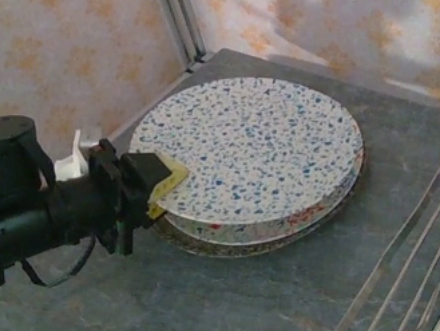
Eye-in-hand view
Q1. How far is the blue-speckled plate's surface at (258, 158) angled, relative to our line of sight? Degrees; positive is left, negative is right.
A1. 6

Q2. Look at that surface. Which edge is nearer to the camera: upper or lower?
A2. Lower.

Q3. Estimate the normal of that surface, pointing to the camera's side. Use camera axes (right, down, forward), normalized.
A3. x=-0.11, y=-0.74, z=-0.66

